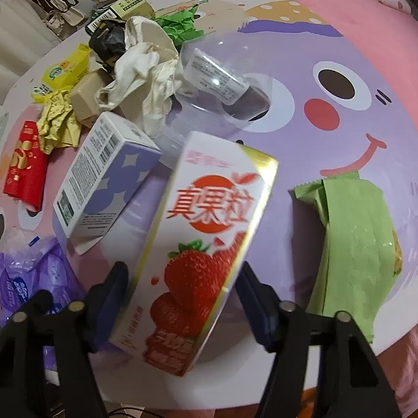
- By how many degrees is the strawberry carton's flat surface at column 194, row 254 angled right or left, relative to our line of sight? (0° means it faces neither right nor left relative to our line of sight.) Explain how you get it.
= Normal (right, down, forward): [-0.13, -0.16, -0.98]
Result: 11 degrees left
